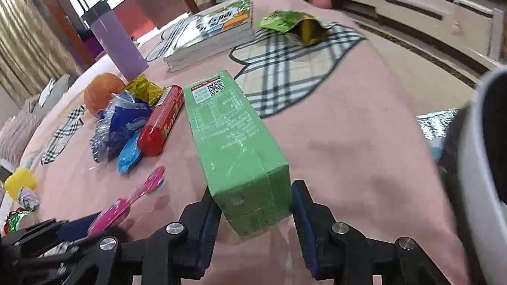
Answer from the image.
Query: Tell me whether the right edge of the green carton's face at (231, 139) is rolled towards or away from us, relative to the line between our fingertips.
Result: Towards
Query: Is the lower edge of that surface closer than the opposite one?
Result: Yes
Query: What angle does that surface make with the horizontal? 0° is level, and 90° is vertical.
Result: 8°
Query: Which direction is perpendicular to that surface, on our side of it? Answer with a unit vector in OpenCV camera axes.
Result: x=-0.25, y=-0.60, z=-0.76
